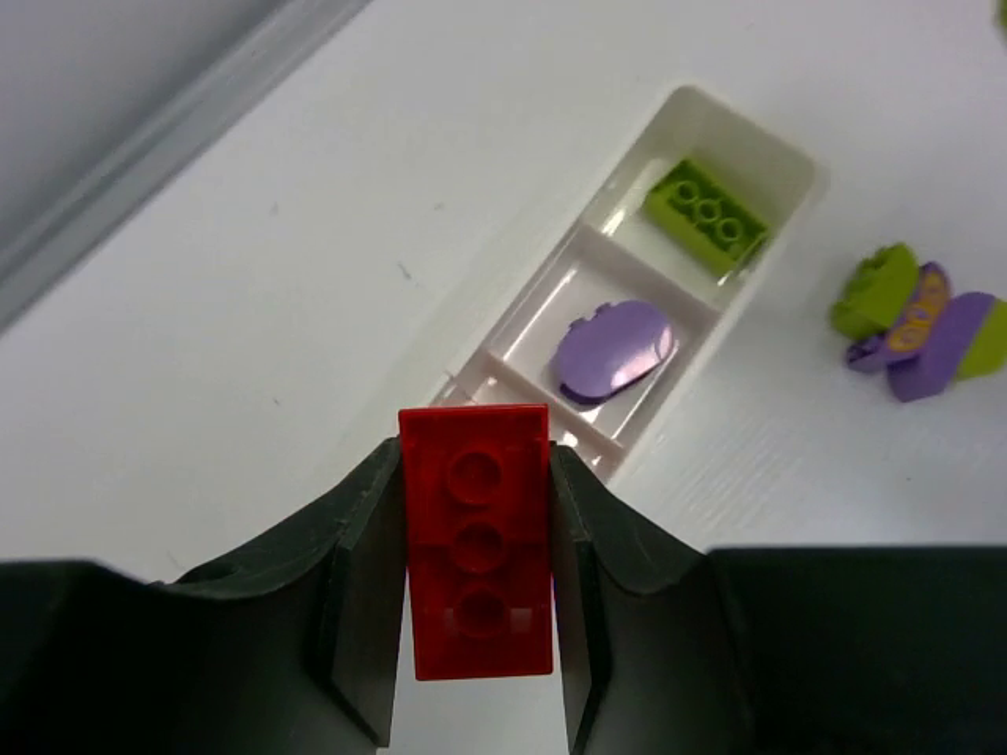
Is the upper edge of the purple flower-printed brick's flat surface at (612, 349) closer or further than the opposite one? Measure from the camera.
further
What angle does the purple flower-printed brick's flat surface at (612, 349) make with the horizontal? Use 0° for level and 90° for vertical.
1 deg
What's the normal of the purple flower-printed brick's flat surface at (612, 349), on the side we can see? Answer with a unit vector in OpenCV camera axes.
x=-0.03, y=-0.17, z=-0.99
